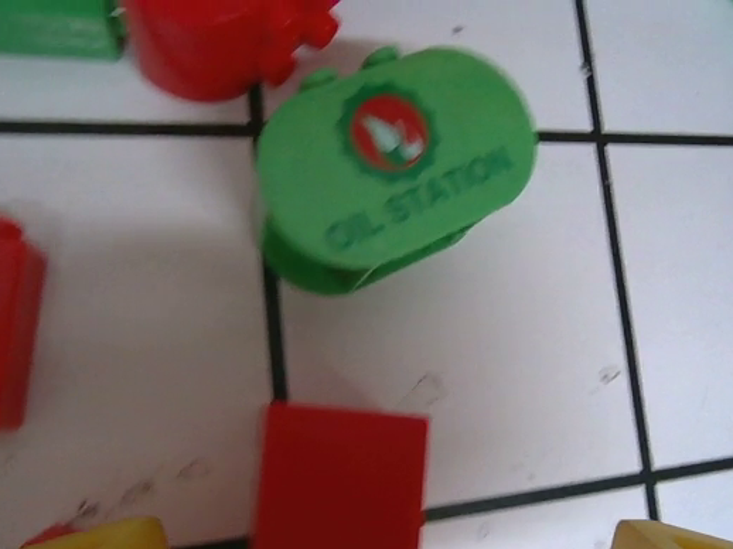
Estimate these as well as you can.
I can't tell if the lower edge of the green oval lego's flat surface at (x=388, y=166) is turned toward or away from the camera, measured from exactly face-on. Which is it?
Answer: Toward the camera.
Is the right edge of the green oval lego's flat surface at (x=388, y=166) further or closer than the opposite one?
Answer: Further.
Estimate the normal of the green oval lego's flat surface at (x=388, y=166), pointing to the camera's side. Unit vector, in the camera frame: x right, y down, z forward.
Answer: (0.22, -0.22, -0.95)
